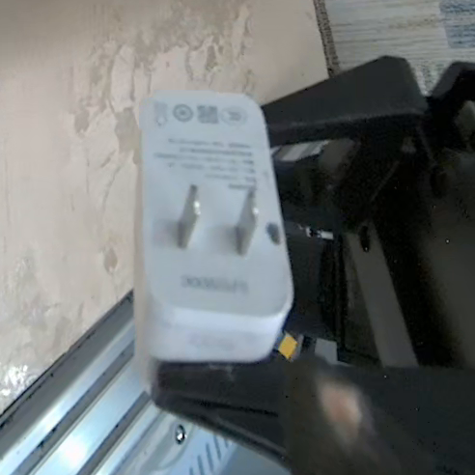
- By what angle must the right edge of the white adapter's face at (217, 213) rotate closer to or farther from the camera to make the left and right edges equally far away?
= Turn it closer to the camera by 10 deg
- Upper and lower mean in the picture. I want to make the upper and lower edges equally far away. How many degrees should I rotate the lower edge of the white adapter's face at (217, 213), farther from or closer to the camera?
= Turn it farther from the camera by 28 deg
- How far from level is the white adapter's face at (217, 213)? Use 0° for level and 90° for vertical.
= 58 deg
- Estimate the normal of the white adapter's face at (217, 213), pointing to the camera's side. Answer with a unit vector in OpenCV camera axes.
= [0.17, -0.45, -0.88]
